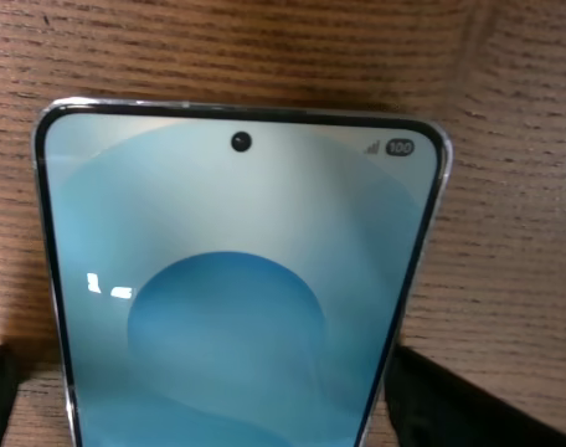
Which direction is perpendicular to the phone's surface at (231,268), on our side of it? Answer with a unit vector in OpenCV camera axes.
x=0.16, y=0.40, z=-0.90
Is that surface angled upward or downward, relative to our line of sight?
downward
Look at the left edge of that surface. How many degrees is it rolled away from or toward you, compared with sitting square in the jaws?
0 degrees
